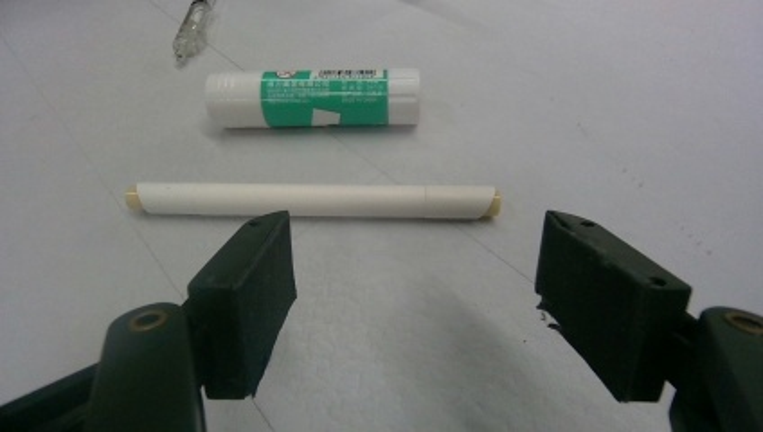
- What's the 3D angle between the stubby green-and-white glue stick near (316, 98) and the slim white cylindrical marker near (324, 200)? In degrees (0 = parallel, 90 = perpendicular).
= 2°
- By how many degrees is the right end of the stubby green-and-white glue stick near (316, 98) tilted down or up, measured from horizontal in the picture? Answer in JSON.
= {"direction": "up", "degrees": 2}
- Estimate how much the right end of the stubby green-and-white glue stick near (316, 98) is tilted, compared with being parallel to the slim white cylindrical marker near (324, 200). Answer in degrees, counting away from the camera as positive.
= 1
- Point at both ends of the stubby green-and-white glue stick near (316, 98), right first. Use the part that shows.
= (420, 94) and (206, 103)
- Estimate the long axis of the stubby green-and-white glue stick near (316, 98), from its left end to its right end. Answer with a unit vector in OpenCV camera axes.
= x=1.00, y=-0.03, z=-0.04
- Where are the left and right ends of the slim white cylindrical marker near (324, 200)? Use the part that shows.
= (126, 198) and (499, 203)
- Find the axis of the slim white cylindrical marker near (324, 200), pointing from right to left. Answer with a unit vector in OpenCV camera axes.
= x=-1.00, y=-0.01, z=0.04
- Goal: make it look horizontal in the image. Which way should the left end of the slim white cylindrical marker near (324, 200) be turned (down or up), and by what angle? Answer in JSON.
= {"turn": "down", "degrees": 1}
